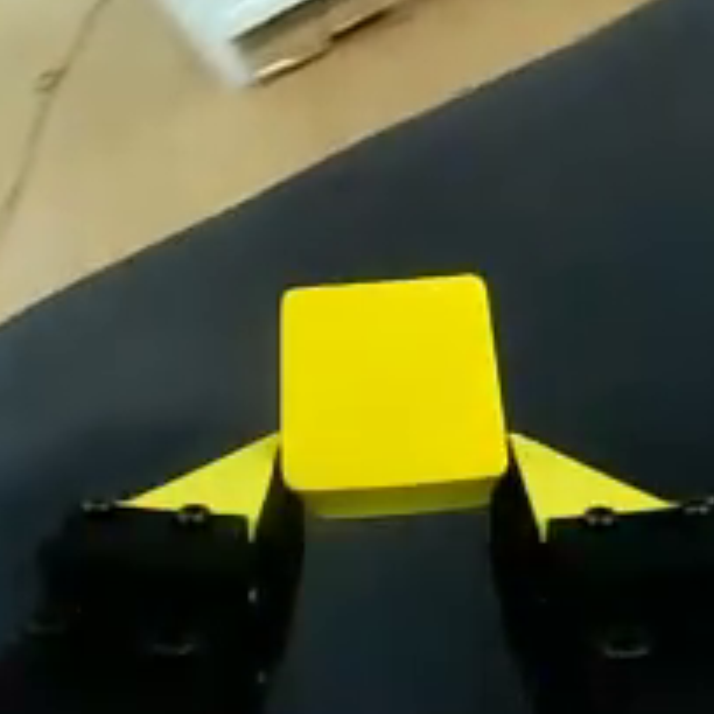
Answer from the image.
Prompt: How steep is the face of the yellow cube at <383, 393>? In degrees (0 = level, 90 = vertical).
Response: 18°

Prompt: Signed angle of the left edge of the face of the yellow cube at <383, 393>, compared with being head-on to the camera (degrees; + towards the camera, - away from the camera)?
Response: -4

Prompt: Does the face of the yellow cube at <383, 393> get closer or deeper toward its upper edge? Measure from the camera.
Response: Deeper

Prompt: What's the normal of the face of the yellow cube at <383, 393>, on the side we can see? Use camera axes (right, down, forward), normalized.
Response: x=-0.10, y=-0.23, z=-0.97

